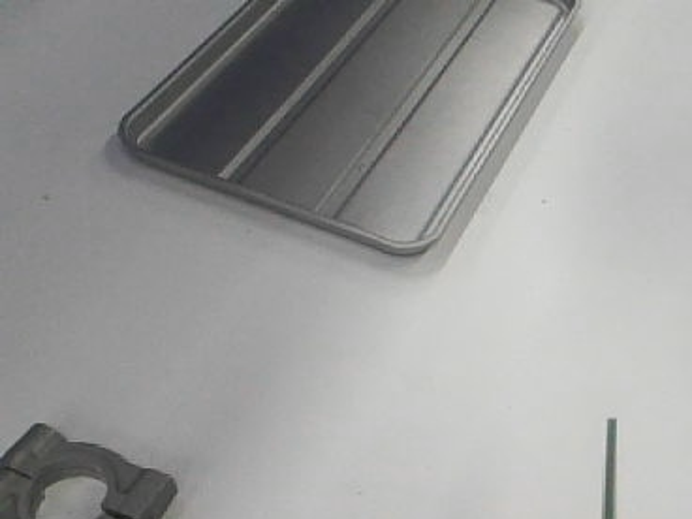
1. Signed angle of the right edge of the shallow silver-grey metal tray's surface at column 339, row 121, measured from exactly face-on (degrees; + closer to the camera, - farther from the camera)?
-1
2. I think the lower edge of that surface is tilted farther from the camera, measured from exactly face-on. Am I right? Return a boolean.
false
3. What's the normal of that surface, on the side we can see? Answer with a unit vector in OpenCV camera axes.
[0.00, -0.69, -0.72]
